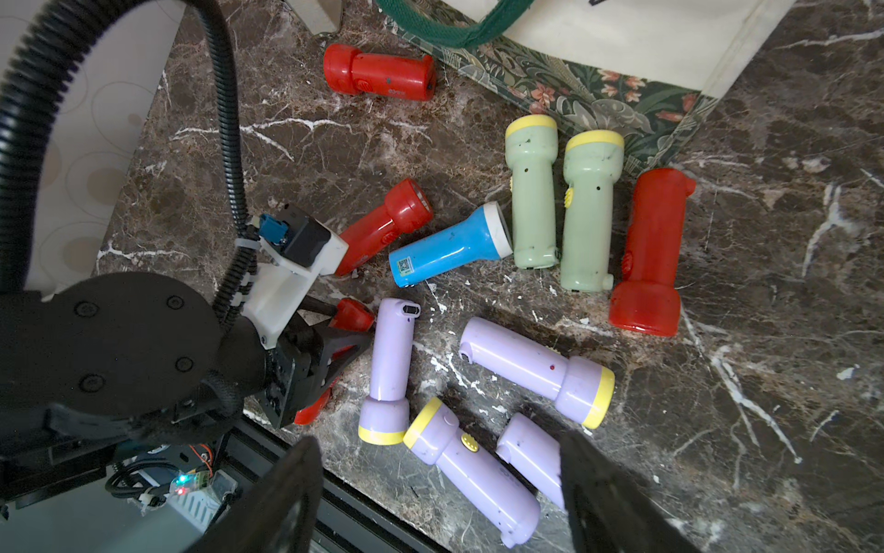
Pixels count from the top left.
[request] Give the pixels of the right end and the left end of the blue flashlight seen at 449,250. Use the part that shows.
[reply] 507,226 and 392,274
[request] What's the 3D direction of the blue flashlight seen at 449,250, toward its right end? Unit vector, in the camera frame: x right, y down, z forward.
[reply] (0.87, -0.31, -0.39)
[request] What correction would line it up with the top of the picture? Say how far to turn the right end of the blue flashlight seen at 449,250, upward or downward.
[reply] Turn it 23 degrees down.
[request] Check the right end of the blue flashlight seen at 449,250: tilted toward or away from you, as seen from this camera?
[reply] Toward.
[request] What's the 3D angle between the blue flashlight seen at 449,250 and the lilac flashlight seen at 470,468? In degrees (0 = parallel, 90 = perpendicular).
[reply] 58 degrees.
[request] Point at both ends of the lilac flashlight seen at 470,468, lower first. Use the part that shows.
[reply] 532,533 and 419,413
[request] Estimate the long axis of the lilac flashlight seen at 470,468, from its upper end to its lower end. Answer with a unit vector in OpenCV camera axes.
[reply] (0.75, 0.63, -0.20)
